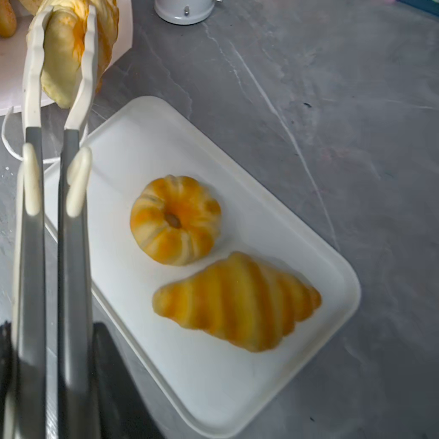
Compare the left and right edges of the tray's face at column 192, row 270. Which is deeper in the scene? the right edge
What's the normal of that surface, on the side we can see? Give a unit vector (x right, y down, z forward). x=0.34, y=-0.25, z=-0.91
